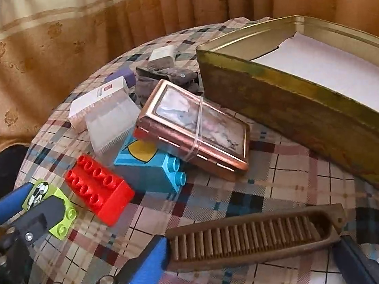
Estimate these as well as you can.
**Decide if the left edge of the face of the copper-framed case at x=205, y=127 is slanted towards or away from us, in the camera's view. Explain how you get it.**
Normal (right, down, forward): x=0.43, y=-0.53, z=-0.73
Result: Towards

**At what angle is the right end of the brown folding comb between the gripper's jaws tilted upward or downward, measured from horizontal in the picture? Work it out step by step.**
Ends: right x=346, y=220; left x=164, y=251
Result: 10 degrees up

